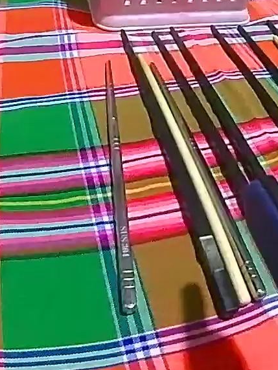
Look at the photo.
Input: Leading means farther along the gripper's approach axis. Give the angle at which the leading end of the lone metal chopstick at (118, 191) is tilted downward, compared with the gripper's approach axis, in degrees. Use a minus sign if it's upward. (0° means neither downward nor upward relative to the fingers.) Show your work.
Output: Ends: upper (107, 66); lower (129, 315)
Axis, lower to upper (right, down, forward): (-0.11, -0.75, 0.65)
Fingers: (-0.10, -0.53, 0.84)
Result: -17
